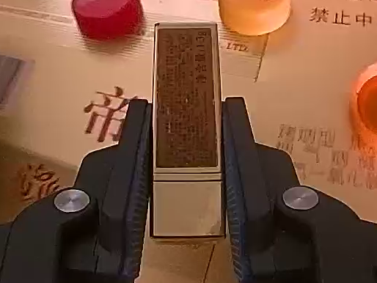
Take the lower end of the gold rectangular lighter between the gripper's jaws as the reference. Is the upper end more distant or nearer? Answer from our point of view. More distant.
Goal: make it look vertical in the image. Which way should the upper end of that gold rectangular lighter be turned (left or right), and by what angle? 0°.
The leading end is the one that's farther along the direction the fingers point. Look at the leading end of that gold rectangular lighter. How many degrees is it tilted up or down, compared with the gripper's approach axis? 39° up.
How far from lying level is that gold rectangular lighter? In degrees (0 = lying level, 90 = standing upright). 5°.
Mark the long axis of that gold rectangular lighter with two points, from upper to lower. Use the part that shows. (186, 22) and (187, 240)
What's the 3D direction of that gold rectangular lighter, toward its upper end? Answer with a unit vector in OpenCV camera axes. (-0.01, -0.95, 0.30)
